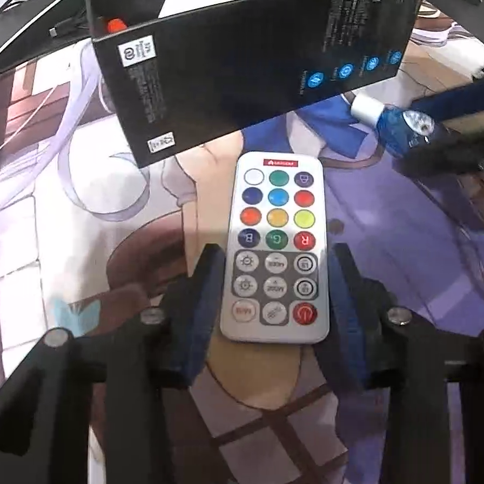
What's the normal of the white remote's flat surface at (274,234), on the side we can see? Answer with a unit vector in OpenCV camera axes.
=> x=-0.03, y=-0.36, z=-0.93
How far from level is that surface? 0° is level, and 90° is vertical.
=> 2°
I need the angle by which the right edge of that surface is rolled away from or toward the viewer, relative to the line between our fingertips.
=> away from the viewer by 3°
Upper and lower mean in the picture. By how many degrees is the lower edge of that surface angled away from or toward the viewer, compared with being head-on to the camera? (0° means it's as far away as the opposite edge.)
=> toward the viewer by 23°
